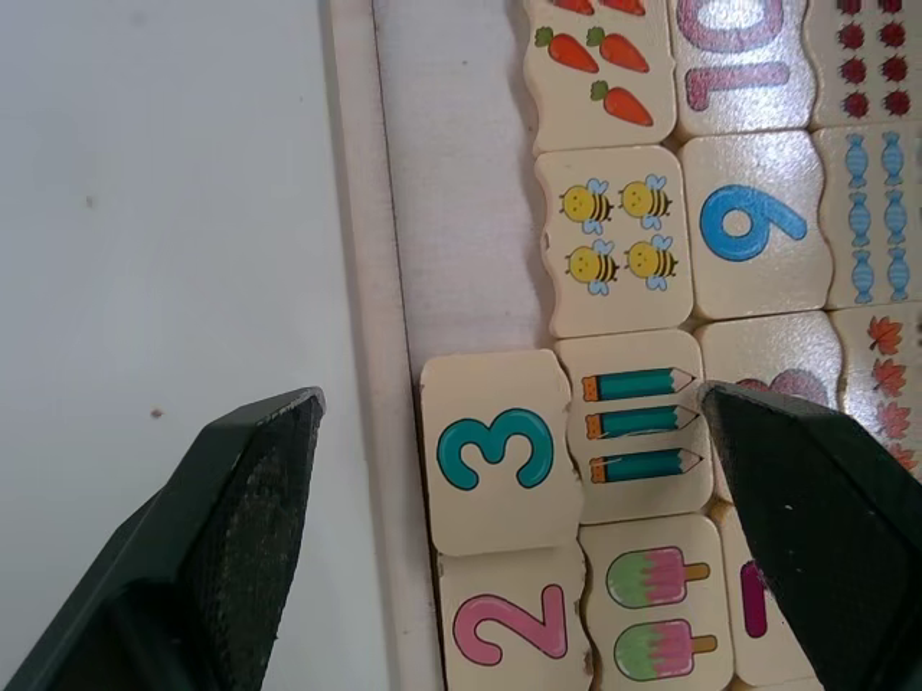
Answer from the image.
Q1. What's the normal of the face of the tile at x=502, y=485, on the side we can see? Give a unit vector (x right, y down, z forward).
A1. (0.00, 0.01, -1.00)

